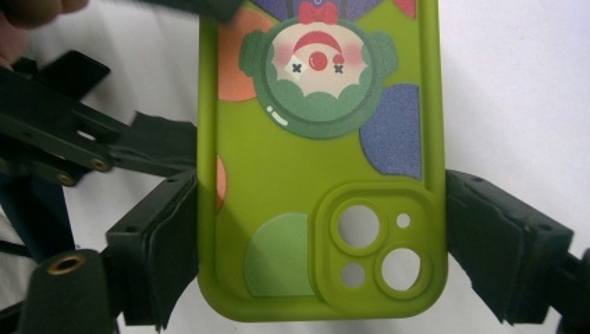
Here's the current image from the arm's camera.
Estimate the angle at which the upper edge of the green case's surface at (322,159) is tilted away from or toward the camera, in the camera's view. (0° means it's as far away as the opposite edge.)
4 deg away from the camera

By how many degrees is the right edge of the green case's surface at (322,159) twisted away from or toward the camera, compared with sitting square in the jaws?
1 deg toward the camera

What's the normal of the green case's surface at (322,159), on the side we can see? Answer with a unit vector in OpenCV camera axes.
(-0.01, -0.05, -1.00)

